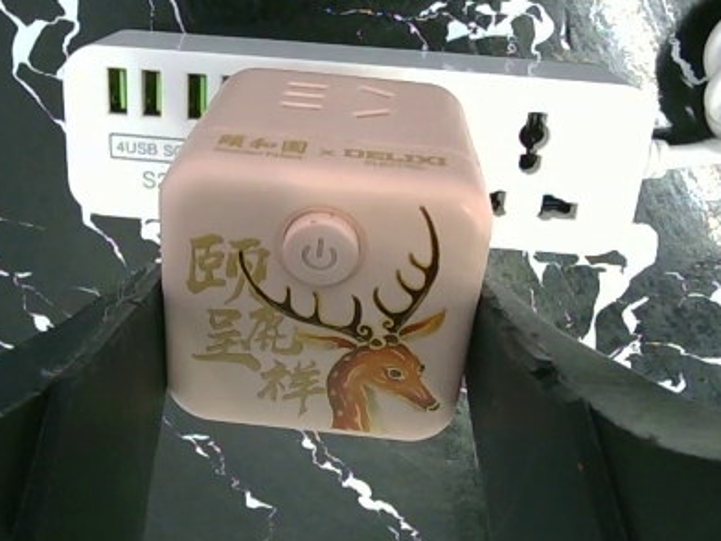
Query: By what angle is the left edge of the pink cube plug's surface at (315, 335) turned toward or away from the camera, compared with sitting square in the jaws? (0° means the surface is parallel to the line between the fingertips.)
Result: Away by 3°
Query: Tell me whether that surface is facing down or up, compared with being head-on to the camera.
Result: Down
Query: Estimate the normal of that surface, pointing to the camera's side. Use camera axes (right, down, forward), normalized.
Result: x=-0.02, y=0.45, z=-0.89
